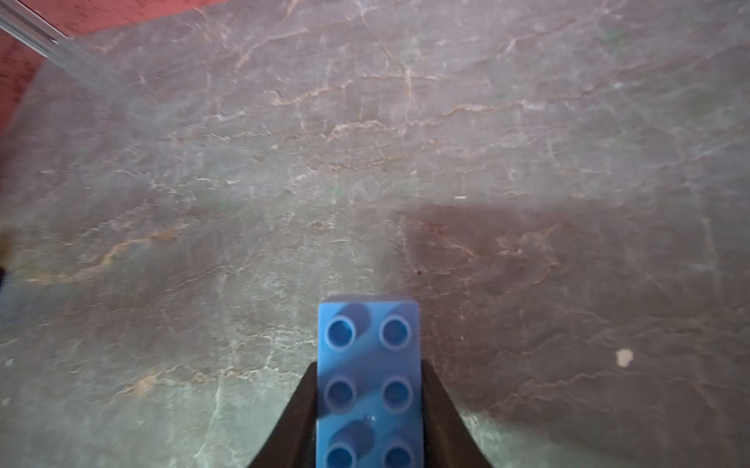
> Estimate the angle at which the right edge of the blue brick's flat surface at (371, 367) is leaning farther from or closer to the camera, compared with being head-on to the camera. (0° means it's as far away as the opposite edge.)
Closer to the camera by 1°.
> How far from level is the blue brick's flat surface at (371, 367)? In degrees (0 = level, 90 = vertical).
17°.
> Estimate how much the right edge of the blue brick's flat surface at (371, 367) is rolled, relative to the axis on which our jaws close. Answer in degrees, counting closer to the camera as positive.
1
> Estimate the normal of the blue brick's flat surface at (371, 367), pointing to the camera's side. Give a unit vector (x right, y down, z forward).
[0.00, -0.14, -0.99]
